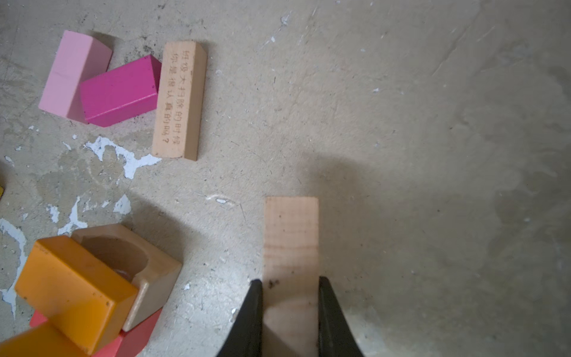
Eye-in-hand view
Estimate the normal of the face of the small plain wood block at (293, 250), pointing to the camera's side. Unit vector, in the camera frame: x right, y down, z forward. [-0.04, -0.17, -0.98]
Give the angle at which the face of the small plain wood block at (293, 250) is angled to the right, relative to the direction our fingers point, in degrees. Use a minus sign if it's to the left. -4
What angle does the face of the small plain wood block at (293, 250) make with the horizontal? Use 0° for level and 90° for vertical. 8 deg
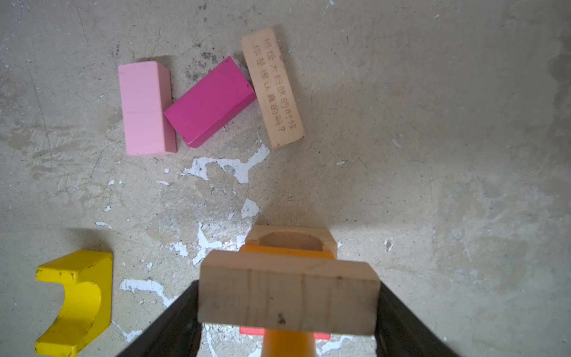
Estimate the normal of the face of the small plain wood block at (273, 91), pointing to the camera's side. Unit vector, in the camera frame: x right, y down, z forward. [-0.04, 0.06, -1.00]
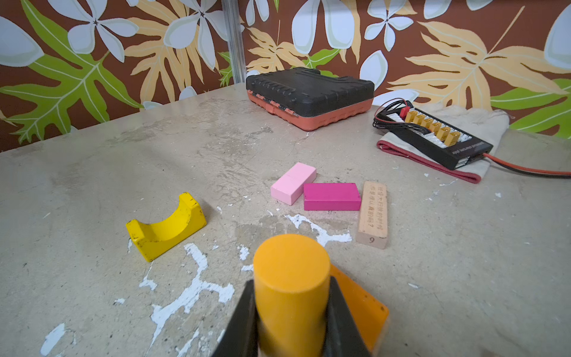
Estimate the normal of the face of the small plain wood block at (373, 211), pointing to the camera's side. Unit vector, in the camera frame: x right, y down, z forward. [-0.04, -0.80, -0.60]
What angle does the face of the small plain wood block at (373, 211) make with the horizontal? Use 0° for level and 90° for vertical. 1 deg
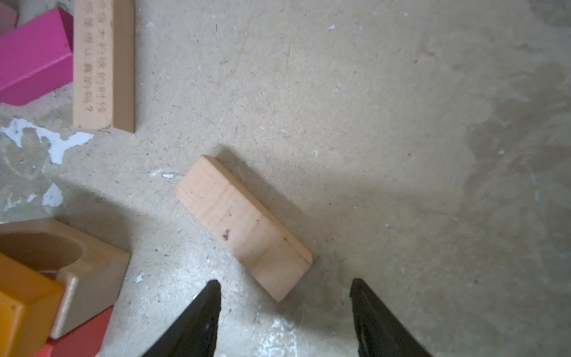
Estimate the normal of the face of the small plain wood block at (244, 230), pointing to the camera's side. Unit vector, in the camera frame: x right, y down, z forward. [-0.10, -0.04, -0.99]
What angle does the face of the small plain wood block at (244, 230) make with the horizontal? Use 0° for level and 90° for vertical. 1 deg
